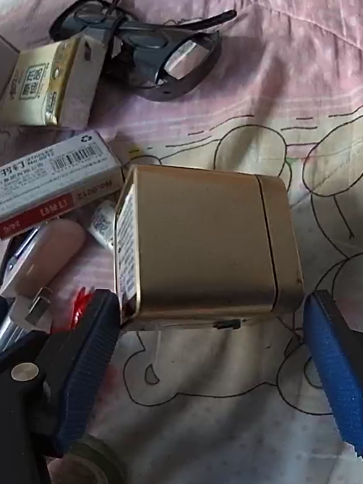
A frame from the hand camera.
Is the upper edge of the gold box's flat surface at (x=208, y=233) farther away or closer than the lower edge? farther away
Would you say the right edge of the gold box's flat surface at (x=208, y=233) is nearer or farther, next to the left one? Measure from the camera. farther
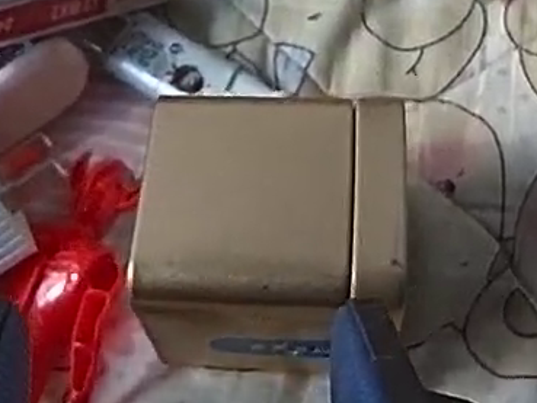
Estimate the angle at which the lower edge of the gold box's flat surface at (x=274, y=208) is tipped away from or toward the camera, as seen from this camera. toward the camera by 21 degrees
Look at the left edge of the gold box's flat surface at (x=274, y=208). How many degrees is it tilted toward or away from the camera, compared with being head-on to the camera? away from the camera by 1 degree
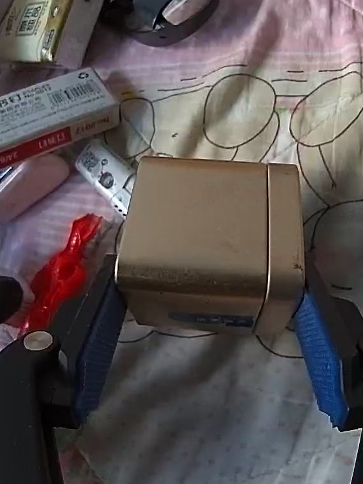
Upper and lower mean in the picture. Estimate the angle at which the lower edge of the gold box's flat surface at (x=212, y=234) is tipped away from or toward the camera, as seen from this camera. toward the camera by 30 degrees
